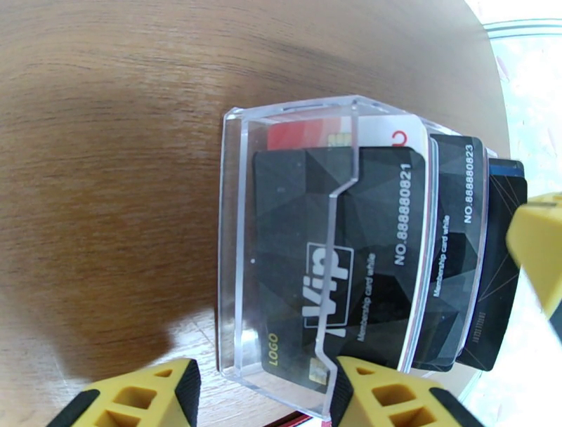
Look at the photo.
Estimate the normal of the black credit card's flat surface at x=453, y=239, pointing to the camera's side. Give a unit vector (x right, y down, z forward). x=-0.29, y=0.15, z=-0.95
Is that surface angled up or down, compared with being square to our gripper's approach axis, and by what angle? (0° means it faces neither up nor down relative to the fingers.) 17 degrees up
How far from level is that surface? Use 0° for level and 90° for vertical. 51 degrees
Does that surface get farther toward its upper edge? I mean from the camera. no
